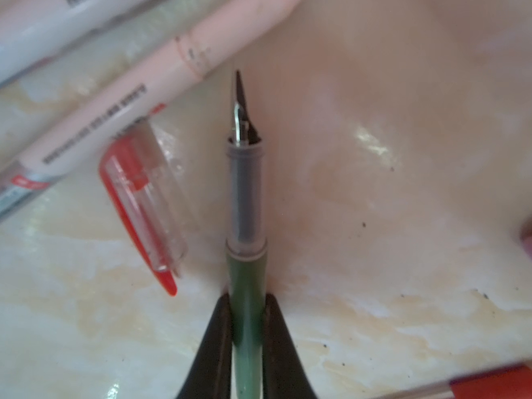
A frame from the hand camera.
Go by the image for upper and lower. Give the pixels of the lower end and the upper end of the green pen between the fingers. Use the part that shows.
(249, 398) and (242, 70)
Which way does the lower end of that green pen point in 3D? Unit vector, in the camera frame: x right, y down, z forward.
(-0.01, 0.88, 0.48)
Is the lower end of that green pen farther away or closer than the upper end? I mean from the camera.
Farther away
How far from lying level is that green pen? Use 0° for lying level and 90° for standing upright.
8°
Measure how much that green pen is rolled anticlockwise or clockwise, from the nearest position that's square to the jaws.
1° anticlockwise
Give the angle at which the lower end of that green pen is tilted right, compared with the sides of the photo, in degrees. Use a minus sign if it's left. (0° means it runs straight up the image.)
1
